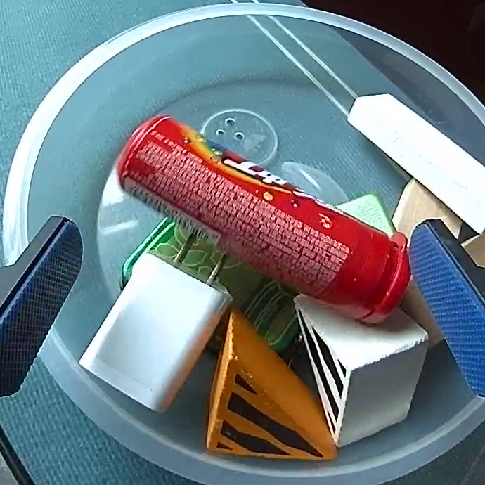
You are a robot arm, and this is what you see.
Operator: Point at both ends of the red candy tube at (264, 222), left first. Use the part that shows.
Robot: (127, 140) and (404, 296)
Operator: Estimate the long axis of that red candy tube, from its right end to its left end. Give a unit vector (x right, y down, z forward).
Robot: x=-0.86, y=-0.50, z=0.02
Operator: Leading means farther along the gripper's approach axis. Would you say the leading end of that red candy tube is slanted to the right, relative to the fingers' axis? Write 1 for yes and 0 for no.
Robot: 0
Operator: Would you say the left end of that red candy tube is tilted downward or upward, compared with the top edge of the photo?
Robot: upward
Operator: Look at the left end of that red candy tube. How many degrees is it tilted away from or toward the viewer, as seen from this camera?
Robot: 0°
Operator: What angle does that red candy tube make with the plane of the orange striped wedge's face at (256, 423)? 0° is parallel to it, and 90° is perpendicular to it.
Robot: 12°
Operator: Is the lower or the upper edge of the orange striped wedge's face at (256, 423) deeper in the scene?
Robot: the lower edge
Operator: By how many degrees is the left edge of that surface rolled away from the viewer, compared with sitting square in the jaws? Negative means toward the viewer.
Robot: 0
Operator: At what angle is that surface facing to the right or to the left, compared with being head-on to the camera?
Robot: to the right by 4°
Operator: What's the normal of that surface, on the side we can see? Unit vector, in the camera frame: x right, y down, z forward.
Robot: x=0.02, y=0.36, z=-0.93
